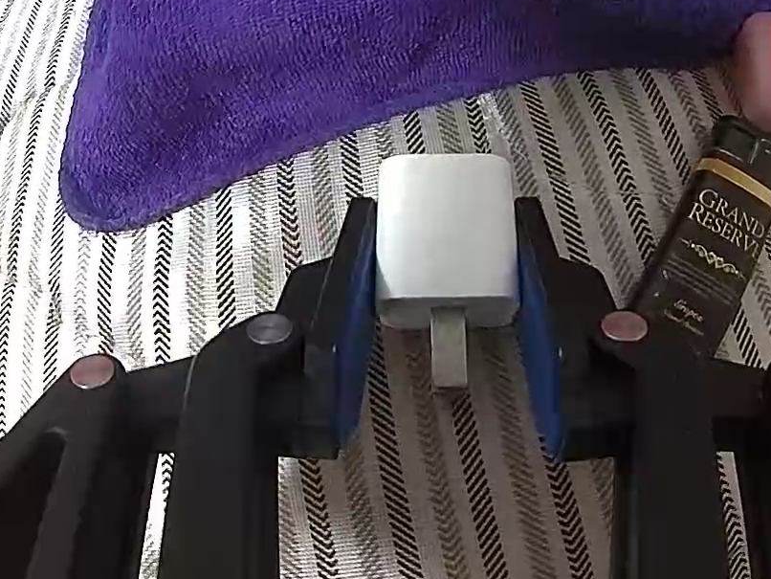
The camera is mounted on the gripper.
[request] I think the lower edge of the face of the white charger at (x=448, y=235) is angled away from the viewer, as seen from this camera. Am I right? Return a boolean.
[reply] false
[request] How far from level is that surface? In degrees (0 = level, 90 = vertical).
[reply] 9°
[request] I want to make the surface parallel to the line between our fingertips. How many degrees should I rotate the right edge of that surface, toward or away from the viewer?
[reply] turn it 2° toward the viewer
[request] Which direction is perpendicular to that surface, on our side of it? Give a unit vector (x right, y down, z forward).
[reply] [-0.04, -0.13, -0.99]
